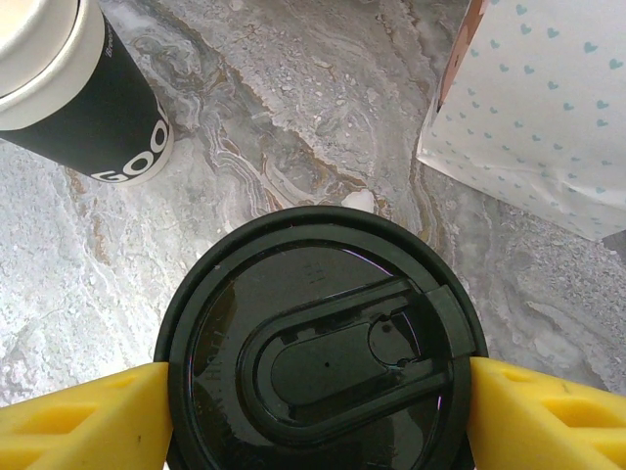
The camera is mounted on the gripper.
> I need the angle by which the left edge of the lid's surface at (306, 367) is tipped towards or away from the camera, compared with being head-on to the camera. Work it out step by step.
Normal (right, down, forward): [-0.05, -0.35, -0.94]
Result: 4° away
